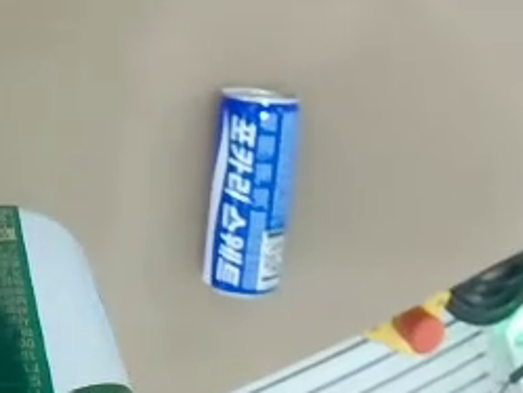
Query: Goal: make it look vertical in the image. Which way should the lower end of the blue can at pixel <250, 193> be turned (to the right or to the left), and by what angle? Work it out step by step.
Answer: Ends: lower <237, 296>; upper <260, 90>
Result: turn it right by 6°
